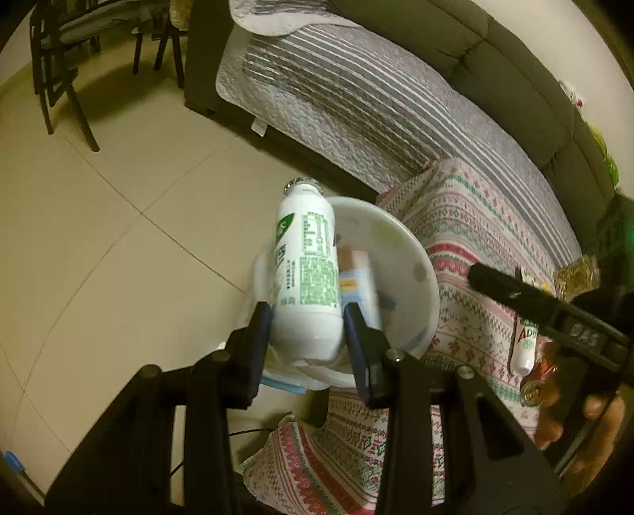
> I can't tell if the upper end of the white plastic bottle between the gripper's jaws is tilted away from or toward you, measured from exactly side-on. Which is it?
away from me
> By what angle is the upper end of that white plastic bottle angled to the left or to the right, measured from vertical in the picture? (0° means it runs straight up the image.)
1° to the right
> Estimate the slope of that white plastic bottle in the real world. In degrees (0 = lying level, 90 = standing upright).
4°
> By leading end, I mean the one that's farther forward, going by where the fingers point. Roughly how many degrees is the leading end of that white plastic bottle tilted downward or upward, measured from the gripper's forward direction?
43° upward
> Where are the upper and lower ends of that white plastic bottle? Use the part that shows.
[308, 178] and [305, 363]
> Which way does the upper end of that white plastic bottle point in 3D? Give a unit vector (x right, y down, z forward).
[-0.01, -0.87, 0.49]
